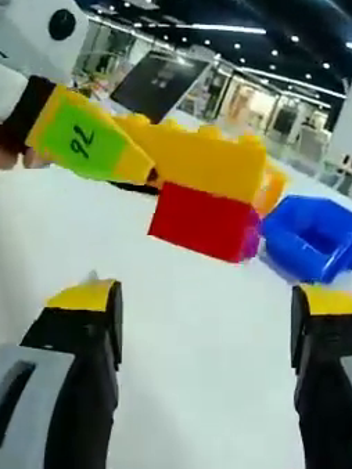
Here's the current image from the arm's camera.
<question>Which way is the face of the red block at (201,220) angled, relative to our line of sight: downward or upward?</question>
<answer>Downward.</answer>
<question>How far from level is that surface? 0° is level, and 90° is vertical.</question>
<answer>83 degrees.</answer>
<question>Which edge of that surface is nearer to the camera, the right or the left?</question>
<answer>The right edge.</answer>
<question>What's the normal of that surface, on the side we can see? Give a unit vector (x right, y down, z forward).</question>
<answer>[-0.42, 0.19, -0.89]</answer>
